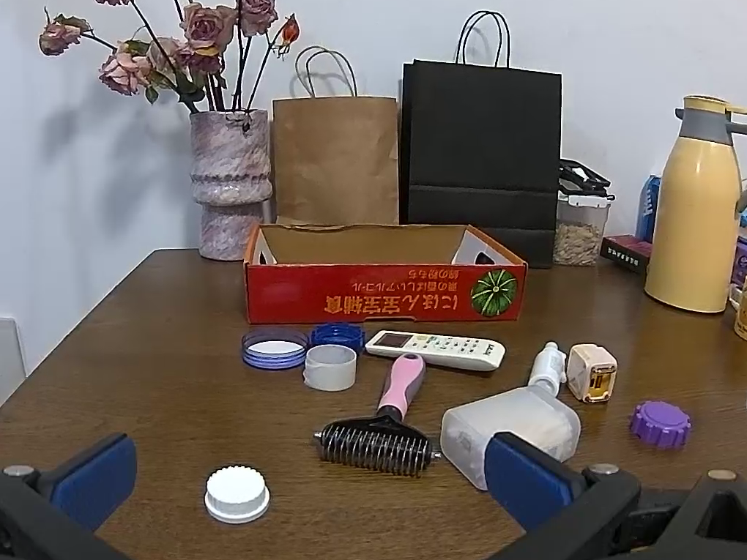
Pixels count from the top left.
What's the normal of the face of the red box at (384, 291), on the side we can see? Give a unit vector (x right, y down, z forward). x=0.16, y=0.35, z=-0.92
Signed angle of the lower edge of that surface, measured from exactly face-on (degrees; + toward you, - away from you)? -22
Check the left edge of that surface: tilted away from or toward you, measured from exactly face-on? toward
